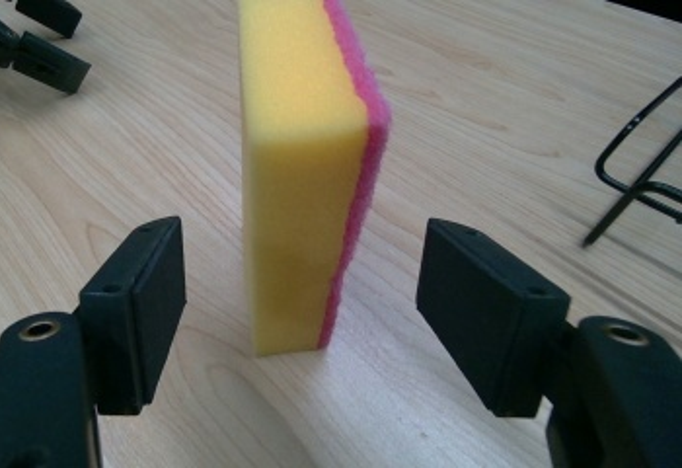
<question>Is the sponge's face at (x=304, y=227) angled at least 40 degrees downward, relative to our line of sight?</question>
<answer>Yes.</answer>
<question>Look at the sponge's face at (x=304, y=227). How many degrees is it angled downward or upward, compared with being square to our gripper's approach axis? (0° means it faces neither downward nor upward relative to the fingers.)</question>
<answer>Downward by 33 degrees.</answer>
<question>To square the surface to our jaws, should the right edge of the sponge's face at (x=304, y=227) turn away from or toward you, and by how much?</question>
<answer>Turn it toward me by 4 degrees.</answer>
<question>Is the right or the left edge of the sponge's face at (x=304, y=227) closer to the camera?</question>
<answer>The left edge.</answer>
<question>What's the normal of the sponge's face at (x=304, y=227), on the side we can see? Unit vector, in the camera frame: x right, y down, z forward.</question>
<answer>x=0.18, y=0.77, z=-0.61</answer>
